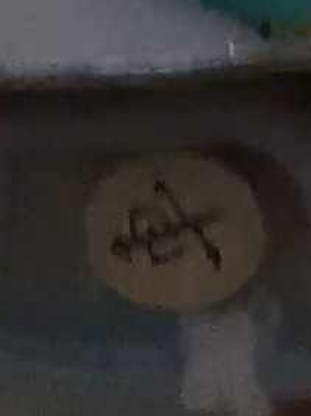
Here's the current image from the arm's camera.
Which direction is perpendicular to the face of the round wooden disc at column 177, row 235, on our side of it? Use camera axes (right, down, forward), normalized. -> [0.01, 0.10, -1.00]
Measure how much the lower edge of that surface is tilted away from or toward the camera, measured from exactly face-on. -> 7 deg away
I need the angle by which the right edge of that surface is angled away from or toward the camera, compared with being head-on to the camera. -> 2 deg away
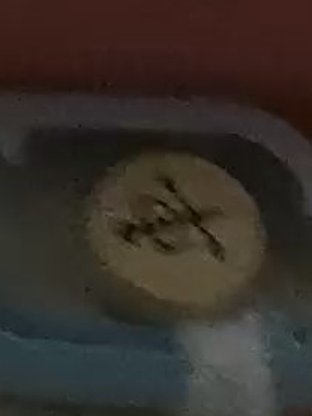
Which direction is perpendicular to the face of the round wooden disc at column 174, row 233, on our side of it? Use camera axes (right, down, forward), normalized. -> [0.18, -0.45, -0.88]
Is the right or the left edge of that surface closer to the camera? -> Left
